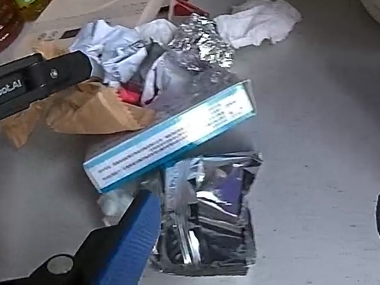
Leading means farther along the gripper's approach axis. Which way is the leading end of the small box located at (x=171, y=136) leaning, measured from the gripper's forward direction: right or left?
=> right
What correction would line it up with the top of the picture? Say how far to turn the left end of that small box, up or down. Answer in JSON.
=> {"turn": "up", "degrees": 26}
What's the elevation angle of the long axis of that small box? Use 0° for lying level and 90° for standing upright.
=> 2 degrees
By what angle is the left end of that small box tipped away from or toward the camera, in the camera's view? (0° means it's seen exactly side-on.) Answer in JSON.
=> {"direction": "away", "degrees": 4}
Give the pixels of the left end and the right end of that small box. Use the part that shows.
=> (x=88, y=176) and (x=256, y=95)
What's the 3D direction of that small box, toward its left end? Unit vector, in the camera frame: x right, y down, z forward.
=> x=-0.90, y=0.44, z=0.03
